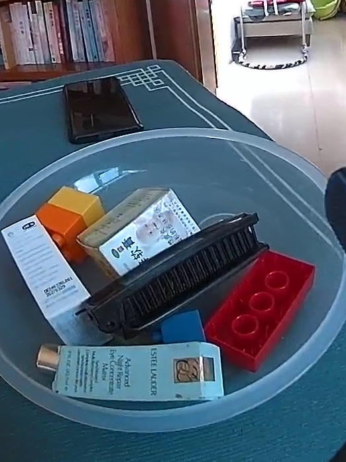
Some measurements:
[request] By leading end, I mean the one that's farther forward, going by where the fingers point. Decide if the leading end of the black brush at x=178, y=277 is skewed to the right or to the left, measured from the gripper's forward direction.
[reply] Right.
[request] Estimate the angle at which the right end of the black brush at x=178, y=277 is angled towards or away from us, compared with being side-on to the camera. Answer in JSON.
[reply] {"direction": "away", "degrees": 23}
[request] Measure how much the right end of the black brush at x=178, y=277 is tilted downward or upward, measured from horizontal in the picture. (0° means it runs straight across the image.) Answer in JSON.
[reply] {"direction": "up", "degrees": 31}
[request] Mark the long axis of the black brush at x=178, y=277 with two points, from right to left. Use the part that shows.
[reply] x=262, y=222 and x=90, y=324
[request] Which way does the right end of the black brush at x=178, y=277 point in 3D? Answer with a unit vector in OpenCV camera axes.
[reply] (0.79, -0.45, 0.41)
